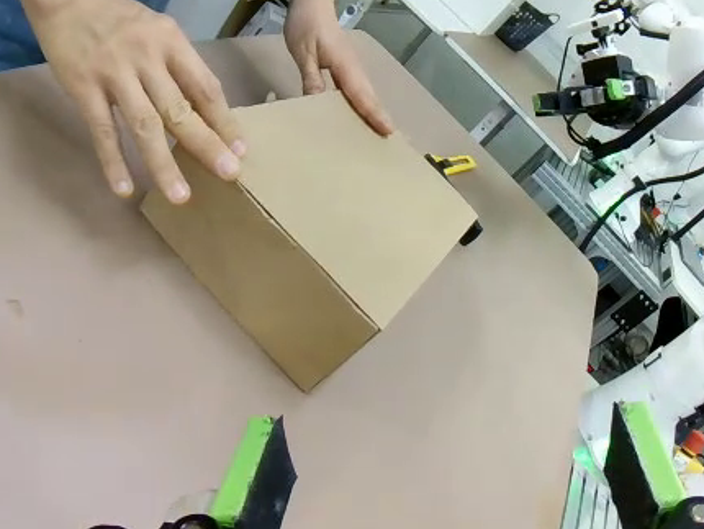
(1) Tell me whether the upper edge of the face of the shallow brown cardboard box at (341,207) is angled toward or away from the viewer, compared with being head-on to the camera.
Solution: Away from the viewer.
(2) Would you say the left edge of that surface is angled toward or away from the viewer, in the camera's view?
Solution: Toward the viewer.
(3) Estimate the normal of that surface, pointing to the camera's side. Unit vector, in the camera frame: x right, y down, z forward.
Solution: (0.58, -0.61, -0.55)
